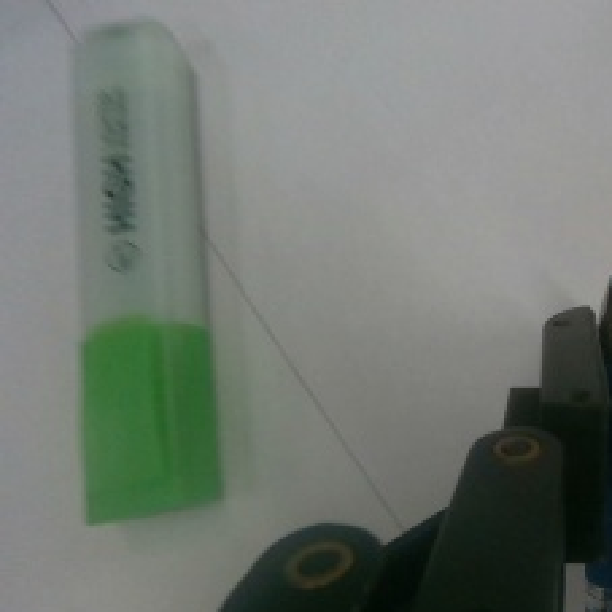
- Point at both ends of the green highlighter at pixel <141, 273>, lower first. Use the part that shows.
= <158, 512> and <123, 15>
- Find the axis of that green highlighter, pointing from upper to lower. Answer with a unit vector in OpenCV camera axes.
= (0.11, 0.94, -0.31)
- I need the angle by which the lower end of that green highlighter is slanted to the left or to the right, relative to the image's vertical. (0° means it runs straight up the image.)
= 4 deg right.
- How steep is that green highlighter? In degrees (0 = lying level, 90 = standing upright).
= 0 deg.
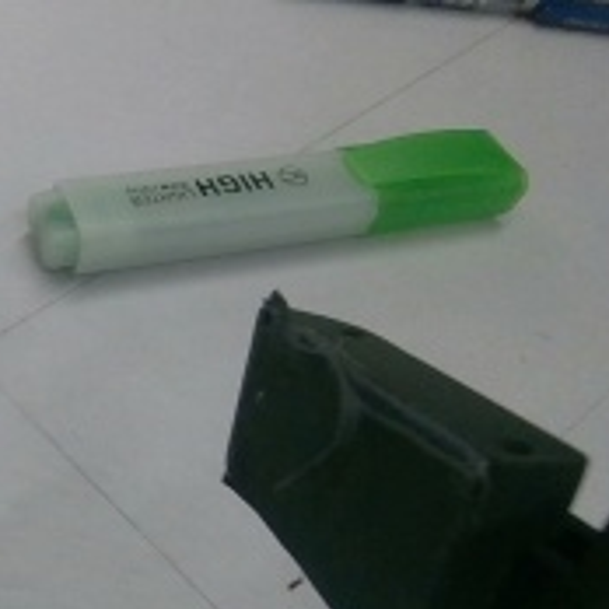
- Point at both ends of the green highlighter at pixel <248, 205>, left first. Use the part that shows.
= <31, 236> and <527, 165>
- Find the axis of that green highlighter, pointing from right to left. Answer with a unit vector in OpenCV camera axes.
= (-0.83, 0.11, -0.54)
